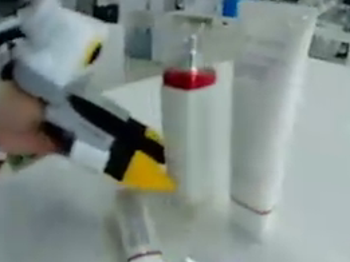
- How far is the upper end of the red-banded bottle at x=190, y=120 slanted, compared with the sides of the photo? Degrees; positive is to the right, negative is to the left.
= -2
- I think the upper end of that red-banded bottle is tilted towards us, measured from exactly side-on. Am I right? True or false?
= True
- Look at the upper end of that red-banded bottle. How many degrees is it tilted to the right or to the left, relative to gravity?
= 1° to the left
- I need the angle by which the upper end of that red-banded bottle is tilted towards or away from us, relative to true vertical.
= 4° away from us
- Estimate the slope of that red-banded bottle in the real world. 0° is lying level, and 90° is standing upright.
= 86°
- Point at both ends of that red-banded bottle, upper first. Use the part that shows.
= x=190, y=34 and x=197, y=207
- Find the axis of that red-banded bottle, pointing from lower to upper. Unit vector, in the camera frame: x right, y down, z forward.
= x=-0.07, y=-0.92, z=-0.37
